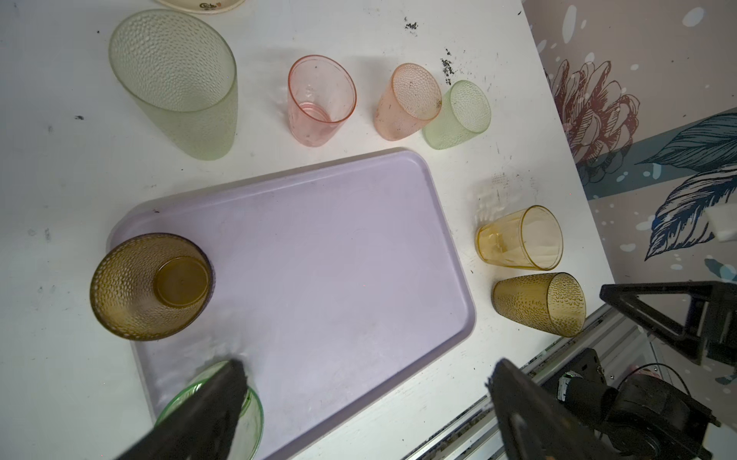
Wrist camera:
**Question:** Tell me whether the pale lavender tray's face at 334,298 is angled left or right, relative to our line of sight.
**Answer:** right

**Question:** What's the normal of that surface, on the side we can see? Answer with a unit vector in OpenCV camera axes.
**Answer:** [0.39, -0.15, -0.91]

